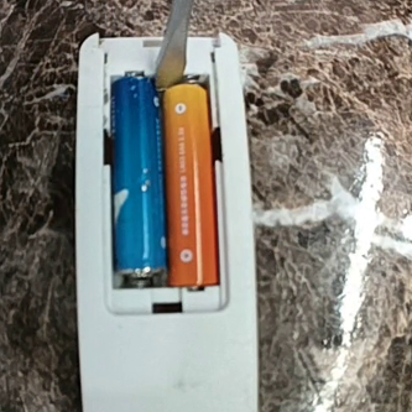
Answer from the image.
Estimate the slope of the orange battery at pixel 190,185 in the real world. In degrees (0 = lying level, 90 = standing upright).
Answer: 1 degree.
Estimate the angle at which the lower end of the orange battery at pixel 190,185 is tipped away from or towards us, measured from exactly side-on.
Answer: Towards us by 15 degrees.
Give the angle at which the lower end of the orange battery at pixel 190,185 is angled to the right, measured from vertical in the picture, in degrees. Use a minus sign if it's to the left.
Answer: 4
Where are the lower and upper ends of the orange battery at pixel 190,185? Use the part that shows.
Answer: 197,286 and 182,83
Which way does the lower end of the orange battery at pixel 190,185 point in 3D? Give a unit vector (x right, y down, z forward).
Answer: [0.07, 0.98, -0.19]
